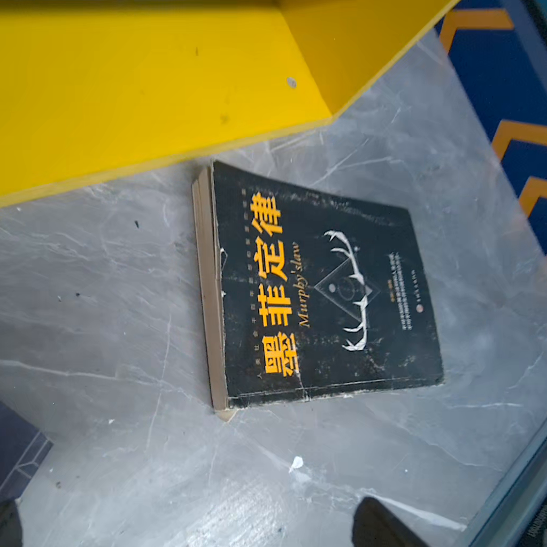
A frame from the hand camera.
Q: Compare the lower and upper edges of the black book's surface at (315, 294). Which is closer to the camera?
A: The lower edge.
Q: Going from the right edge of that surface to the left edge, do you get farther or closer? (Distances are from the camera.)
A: Closer.
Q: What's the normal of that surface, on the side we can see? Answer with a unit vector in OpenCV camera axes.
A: (0.62, -0.29, -0.73)
